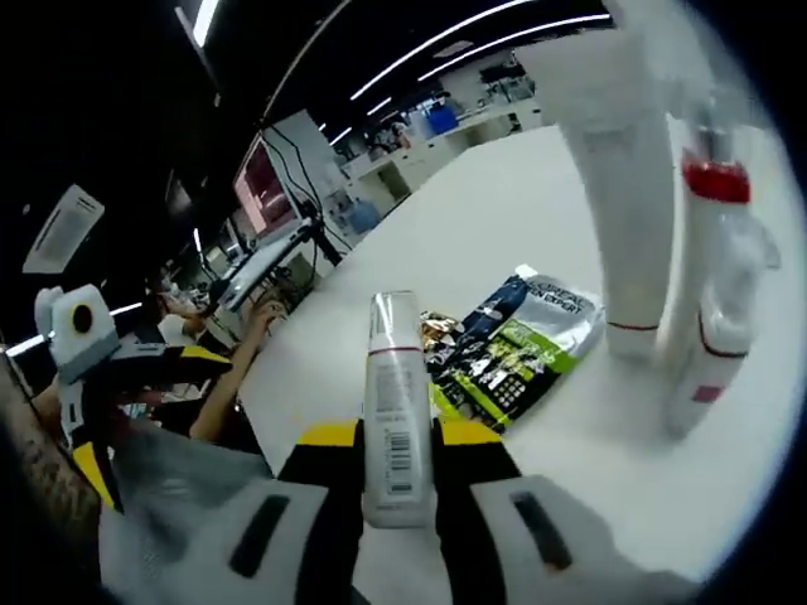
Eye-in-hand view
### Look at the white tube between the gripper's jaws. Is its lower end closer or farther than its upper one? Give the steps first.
Ends: lower [400, 527]; upper [395, 291]
Axis, upper to lower (right, down, forward): x=0.03, y=0.73, z=-0.69
Result: Closer.

